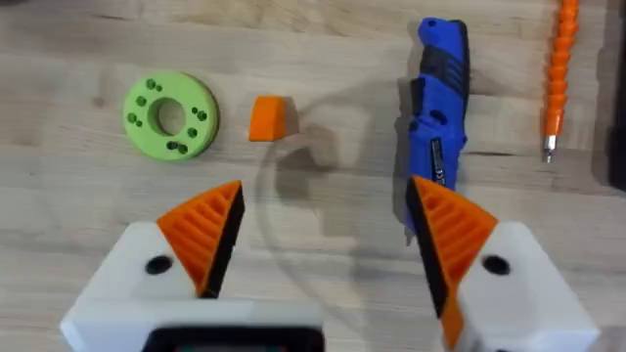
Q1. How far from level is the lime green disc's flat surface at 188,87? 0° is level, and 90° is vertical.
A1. 1 degree.

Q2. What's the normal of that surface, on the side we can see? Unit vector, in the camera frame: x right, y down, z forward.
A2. [-0.03, 0.13, -0.99]

